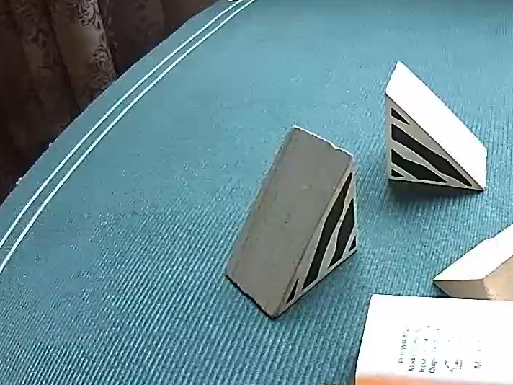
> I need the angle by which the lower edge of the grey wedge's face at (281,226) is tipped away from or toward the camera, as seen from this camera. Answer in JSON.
{"direction": "toward", "degrees": 7}
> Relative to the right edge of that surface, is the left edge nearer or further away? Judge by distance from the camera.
Further away.
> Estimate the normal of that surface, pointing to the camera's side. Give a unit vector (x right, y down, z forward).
[-0.68, -0.16, -0.71]
